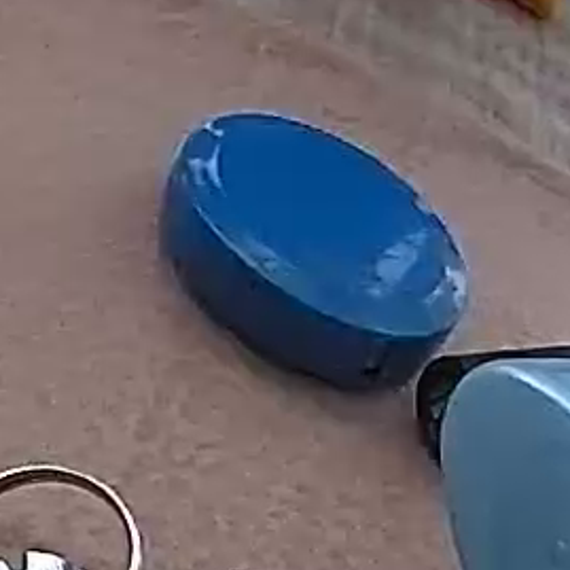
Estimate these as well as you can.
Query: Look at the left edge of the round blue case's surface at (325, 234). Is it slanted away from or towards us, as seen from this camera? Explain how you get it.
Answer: Normal (right, down, forward): x=0.40, y=-0.69, z=-0.60
Result: Towards.
